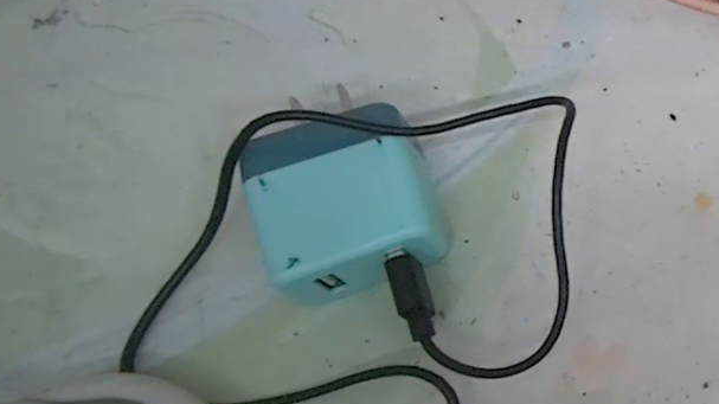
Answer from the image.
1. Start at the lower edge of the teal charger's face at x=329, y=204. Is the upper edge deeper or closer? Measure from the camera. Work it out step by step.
Normal (right, down, forward): x=-0.33, y=-0.32, z=-0.89
Result: deeper
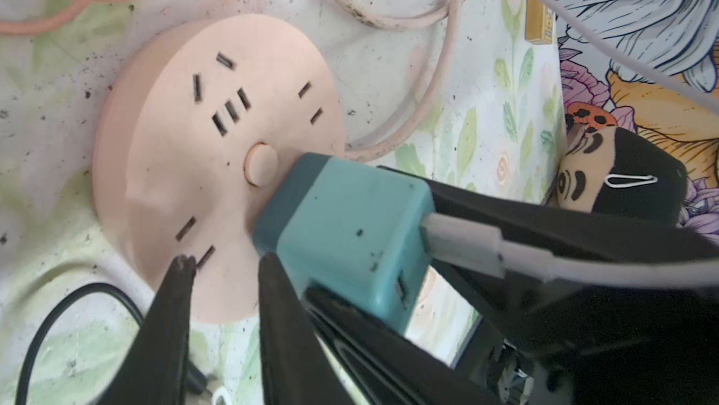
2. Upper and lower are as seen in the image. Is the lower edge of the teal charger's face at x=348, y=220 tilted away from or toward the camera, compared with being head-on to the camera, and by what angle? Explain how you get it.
Normal (right, down, forward): x=-0.16, y=-0.63, z=-0.76
Result: 38 deg toward the camera
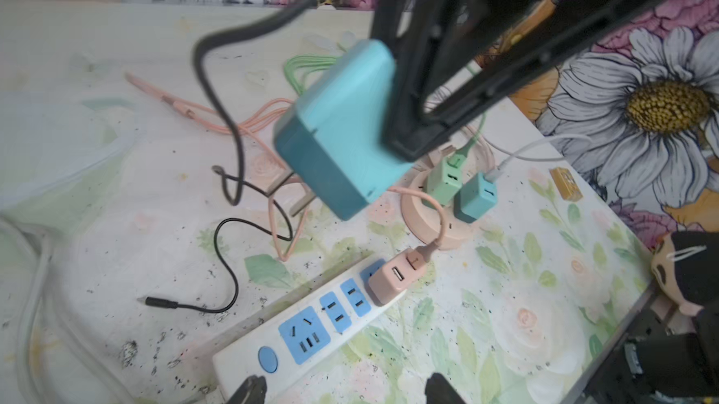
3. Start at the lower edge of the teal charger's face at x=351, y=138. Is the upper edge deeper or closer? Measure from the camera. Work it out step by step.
Normal (right, down, forward): x=0.19, y=0.40, z=-0.90
Result: closer
